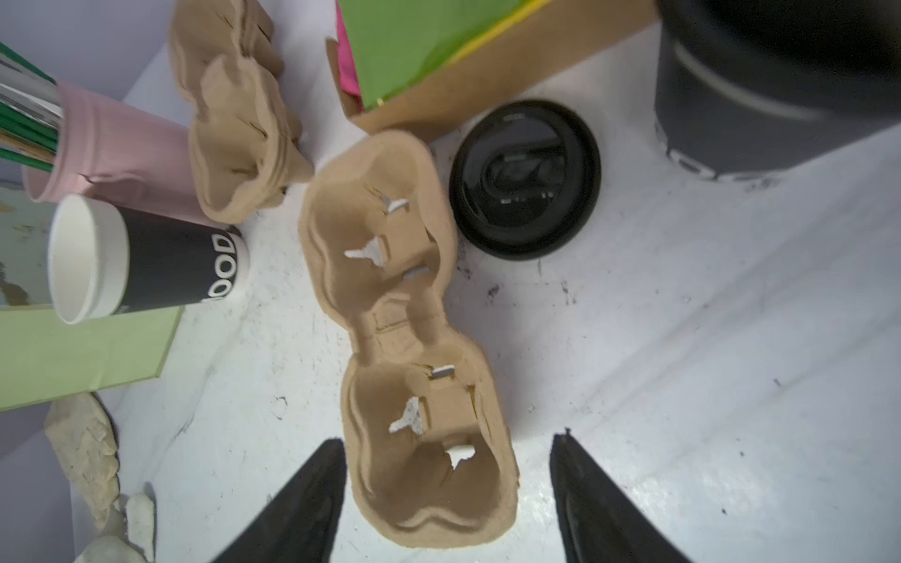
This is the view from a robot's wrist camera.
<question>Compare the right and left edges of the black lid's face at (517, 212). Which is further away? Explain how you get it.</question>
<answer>Normal (right, down, forward): (-0.45, 0.01, -0.90)
Result: Left</answer>
